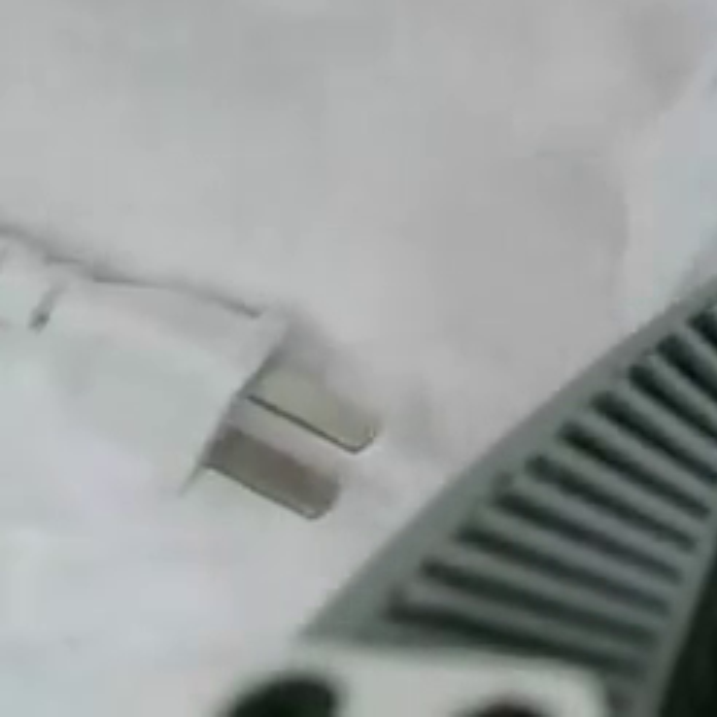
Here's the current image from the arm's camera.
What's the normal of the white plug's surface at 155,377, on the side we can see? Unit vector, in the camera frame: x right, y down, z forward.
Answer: [-0.38, 0.60, -0.71]
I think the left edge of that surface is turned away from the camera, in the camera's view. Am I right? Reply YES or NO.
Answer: YES
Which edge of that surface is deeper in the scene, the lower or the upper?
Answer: the lower edge
